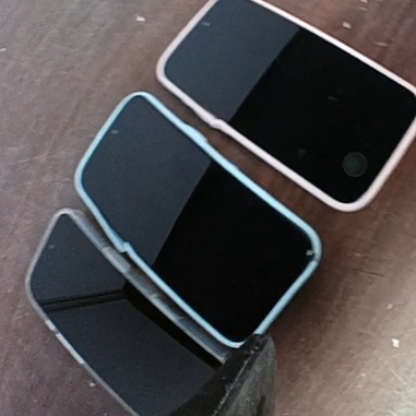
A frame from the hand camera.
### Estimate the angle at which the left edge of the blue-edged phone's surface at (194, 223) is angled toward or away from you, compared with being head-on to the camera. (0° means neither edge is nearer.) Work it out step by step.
Normal (right, down, forward): [-0.41, -0.10, -0.91]
Result: 26° away from me

